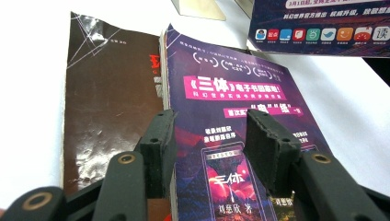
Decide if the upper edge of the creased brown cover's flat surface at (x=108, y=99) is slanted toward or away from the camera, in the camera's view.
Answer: Away
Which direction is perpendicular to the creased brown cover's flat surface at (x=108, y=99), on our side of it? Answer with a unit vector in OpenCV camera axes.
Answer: (0.42, -0.52, -0.74)
